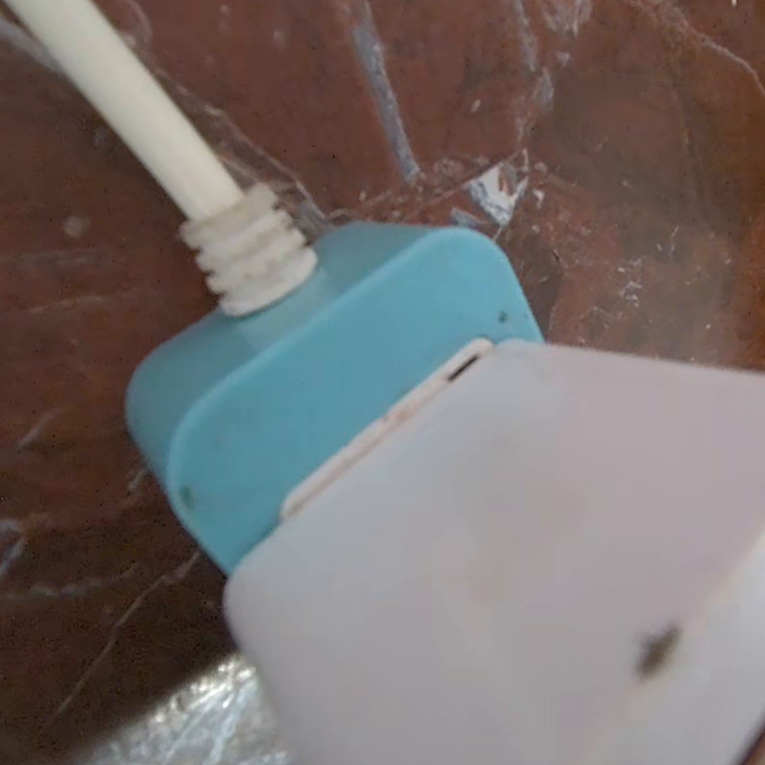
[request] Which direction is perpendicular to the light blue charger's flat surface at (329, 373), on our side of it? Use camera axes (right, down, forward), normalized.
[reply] (0.25, 0.00, -0.97)
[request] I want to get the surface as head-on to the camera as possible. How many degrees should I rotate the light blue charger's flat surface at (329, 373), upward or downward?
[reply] turn it down by 1 degree
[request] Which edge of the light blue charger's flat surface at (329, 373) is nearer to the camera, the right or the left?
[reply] left
